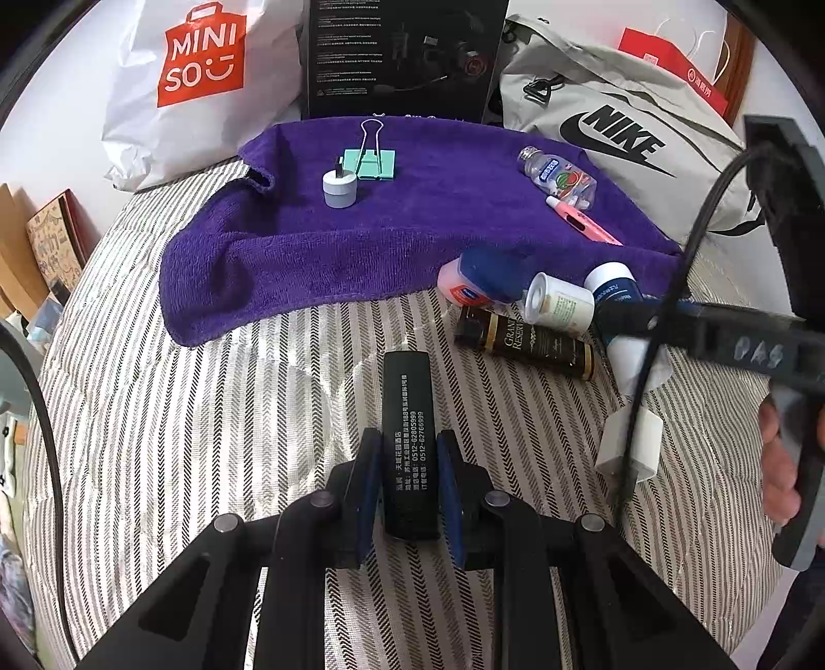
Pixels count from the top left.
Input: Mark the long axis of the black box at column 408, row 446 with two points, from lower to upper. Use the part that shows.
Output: column 410, row 541 and column 407, row 350
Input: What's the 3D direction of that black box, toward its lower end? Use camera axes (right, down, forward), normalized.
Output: (0.02, 0.81, -0.58)
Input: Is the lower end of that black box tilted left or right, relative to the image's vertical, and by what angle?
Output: right by 1 degree
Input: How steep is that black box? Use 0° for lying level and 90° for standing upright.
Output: 1 degree
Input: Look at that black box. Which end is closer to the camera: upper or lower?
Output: lower
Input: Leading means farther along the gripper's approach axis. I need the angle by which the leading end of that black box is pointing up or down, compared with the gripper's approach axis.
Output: up by 43 degrees
